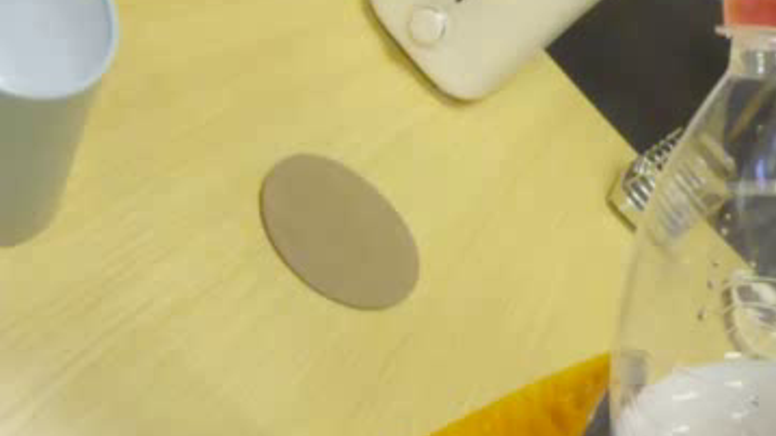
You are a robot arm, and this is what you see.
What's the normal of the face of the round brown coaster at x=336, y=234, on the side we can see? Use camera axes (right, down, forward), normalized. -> x=0.56, y=-0.53, z=-0.63
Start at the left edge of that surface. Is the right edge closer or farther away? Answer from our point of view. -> Farther away
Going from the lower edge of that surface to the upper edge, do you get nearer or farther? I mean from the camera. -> Farther
